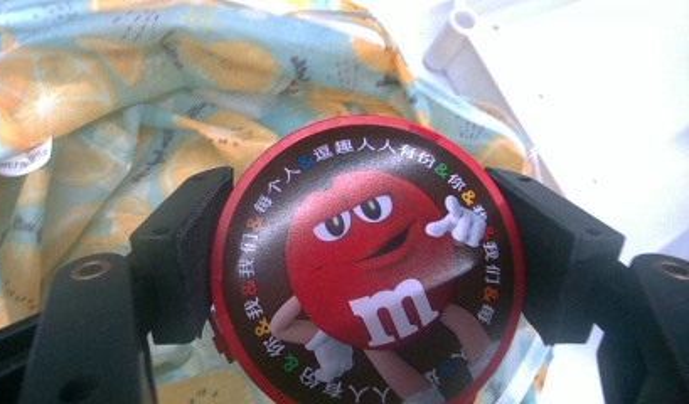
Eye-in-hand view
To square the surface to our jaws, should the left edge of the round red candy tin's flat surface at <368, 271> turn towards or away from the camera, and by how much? Turn it away from the camera by 2 deg
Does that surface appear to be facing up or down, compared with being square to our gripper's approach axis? Up
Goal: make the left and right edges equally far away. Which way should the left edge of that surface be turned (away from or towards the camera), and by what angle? Turn it away from the camera by 8 deg
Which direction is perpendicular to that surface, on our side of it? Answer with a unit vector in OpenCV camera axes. [0.07, -0.10, -0.99]
